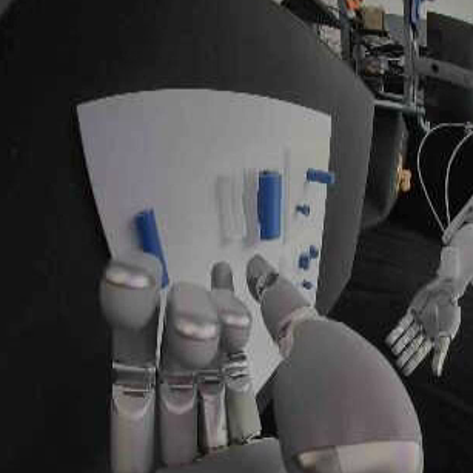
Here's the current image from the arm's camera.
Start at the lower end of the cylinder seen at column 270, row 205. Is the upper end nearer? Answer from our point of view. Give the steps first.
Ends: upper column 270, row 171; lower column 269, row 239
Axis, lower to upper (right, down, forward): x=-0.07, y=-0.92, z=-0.40
Result: Yes
